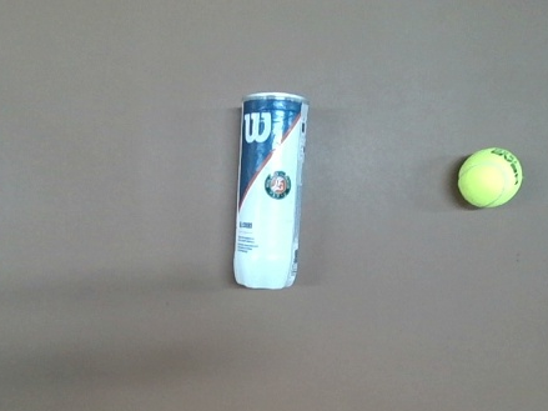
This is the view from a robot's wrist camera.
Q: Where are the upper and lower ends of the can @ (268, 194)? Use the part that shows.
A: (269, 93) and (267, 288)
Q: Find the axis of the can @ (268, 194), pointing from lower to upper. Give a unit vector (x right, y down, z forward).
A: (0.01, -1.00, -0.01)
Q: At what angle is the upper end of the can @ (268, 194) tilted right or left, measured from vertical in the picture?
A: 1° right
